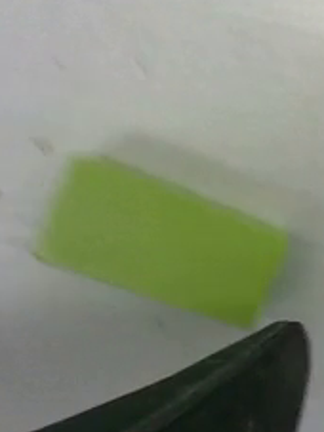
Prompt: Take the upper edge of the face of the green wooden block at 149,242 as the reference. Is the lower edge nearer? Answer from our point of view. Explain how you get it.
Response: Normal (right, down, forward): x=-0.08, y=0.15, z=-0.99
Result: Nope

